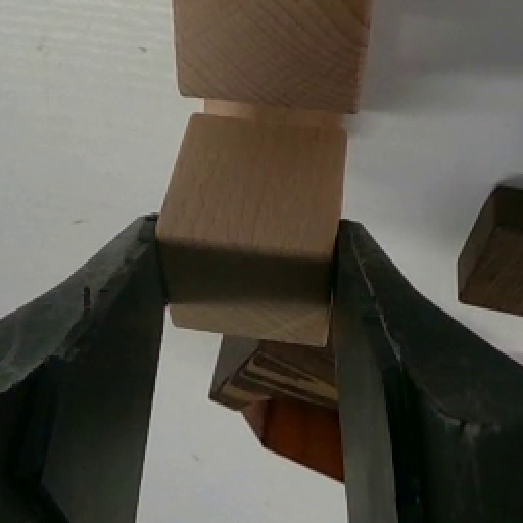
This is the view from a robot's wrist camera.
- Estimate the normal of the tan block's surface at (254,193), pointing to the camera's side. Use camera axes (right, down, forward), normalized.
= x=-0.01, y=-0.57, z=-0.82
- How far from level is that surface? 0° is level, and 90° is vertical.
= 84 degrees.
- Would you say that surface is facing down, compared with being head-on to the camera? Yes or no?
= No.
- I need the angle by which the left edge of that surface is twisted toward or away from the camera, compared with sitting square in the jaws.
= 1 degree toward the camera.
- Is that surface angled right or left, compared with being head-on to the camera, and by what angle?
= 1 degree left.
